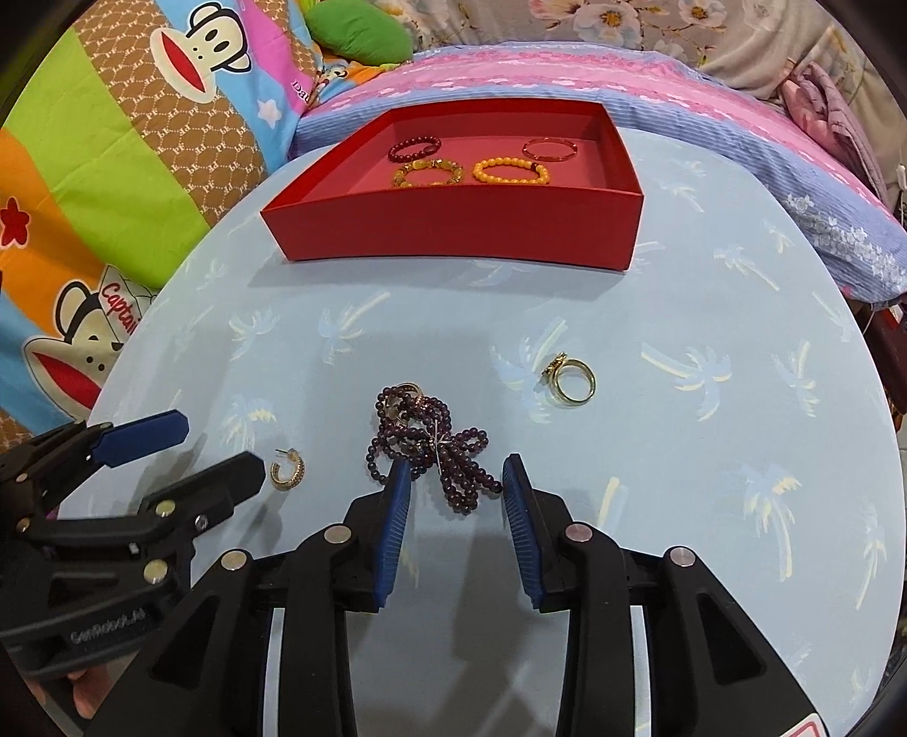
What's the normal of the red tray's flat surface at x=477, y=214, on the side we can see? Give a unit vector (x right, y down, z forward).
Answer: (-0.24, 0.84, -0.49)
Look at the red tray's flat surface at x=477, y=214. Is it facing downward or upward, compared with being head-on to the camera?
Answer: Down.
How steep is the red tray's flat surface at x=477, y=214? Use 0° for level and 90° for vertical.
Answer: 89°.
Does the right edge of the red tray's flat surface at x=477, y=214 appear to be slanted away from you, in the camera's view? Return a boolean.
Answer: False
